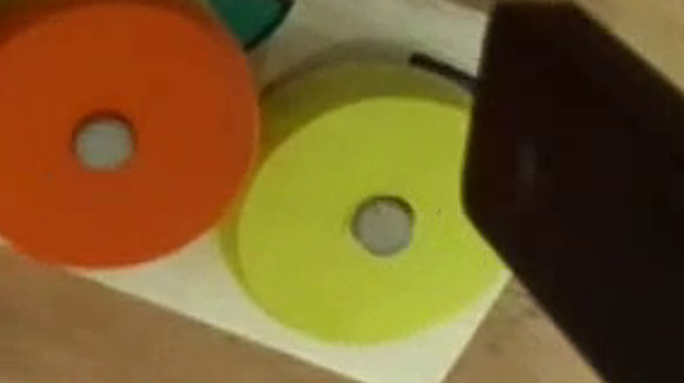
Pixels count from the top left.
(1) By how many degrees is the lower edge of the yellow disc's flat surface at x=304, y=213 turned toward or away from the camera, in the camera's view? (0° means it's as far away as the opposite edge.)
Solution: Away by 31°.
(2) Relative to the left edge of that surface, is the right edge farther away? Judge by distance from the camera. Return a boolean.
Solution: True
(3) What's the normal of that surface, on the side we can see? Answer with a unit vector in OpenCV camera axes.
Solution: x=0.30, y=0.48, z=-0.83
